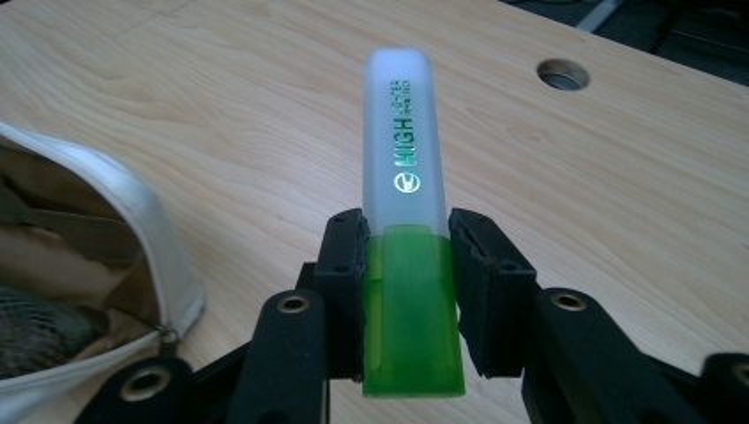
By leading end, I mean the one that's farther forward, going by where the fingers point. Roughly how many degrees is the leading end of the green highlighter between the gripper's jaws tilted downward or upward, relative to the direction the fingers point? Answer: Up by 44 deg.
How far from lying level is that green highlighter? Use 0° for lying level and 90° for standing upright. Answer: 6 deg.
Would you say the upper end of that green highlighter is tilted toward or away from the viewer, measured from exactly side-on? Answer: Away.
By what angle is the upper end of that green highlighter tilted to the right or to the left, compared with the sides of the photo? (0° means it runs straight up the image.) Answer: Left by 3 deg.
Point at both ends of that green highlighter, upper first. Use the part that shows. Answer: (395, 47) and (417, 396)
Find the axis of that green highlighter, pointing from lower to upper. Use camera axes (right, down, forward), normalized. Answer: (-0.02, -0.88, 0.47)
